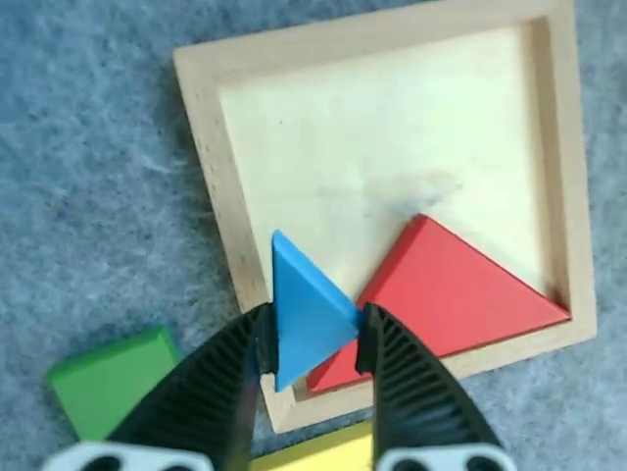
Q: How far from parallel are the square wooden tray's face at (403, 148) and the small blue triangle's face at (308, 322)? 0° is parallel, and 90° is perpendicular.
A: 21°
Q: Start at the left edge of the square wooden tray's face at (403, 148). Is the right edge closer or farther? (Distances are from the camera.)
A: farther
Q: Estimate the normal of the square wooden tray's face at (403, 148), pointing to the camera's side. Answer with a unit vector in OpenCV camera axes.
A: x=0.17, y=0.19, z=-0.97
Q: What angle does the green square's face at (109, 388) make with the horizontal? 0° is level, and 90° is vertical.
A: 2°
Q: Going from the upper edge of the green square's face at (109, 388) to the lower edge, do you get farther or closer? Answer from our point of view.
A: farther
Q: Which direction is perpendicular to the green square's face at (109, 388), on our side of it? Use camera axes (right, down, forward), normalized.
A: x=0.18, y=0.18, z=-0.97
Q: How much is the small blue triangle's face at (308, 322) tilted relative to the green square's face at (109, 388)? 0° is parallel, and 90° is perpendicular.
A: 22°
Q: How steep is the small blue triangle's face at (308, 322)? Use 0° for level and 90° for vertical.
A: 20°
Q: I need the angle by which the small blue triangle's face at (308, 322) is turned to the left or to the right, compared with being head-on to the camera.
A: to the left by 11°
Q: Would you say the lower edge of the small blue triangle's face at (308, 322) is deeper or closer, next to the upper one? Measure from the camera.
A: deeper
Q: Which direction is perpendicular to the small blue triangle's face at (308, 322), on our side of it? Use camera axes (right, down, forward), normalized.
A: x=-0.16, y=0.36, z=-0.92
